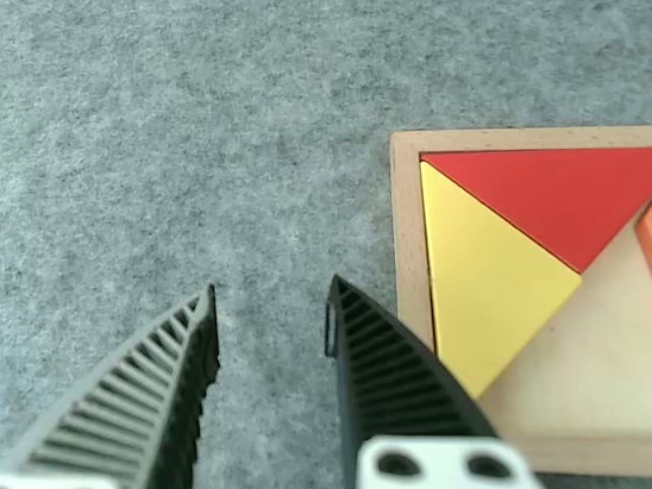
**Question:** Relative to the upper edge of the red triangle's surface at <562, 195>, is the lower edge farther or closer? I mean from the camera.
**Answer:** Closer

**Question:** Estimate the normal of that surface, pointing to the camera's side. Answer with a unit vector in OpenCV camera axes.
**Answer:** [-0.02, -0.40, -0.92]

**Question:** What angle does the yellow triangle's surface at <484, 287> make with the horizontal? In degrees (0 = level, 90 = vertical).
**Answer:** 2 degrees

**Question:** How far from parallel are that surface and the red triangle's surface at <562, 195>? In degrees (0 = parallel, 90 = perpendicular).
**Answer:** 2 degrees

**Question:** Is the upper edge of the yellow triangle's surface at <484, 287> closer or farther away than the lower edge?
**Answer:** Farther away

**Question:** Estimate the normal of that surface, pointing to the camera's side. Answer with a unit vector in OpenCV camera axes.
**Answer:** [-0.05, -0.38, -0.92]

